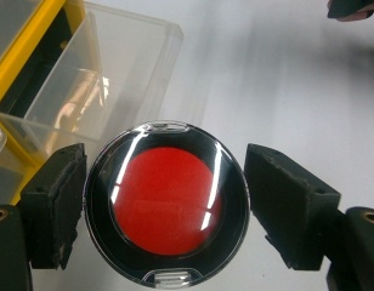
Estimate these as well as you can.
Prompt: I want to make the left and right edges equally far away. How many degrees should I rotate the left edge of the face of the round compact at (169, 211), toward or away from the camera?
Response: Turn it 6° away from the camera.

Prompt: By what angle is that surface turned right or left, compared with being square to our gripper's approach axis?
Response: 1° right.

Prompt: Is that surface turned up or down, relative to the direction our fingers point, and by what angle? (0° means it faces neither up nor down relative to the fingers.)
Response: 36° up.

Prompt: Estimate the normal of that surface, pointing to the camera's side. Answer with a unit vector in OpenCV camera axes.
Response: (0.17, -0.32, -0.93)

